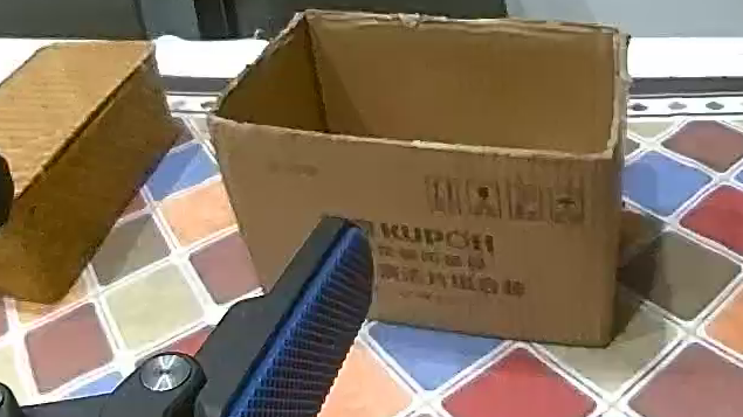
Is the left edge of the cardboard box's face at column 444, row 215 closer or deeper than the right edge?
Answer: deeper
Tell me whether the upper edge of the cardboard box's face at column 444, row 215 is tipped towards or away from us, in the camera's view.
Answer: towards
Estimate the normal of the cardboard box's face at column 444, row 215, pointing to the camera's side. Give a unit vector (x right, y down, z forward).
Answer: x=-0.34, y=0.65, z=-0.68
